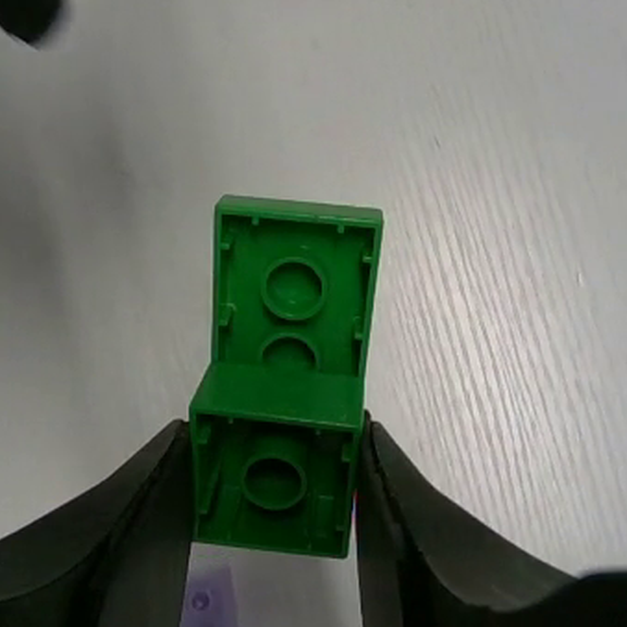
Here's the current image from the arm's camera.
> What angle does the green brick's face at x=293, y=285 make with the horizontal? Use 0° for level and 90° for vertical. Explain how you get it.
Normal (right, down, forward): [-0.09, 0.31, -0.95]
Up: [-0.09, -0.15, -0.98]
Result: 27°
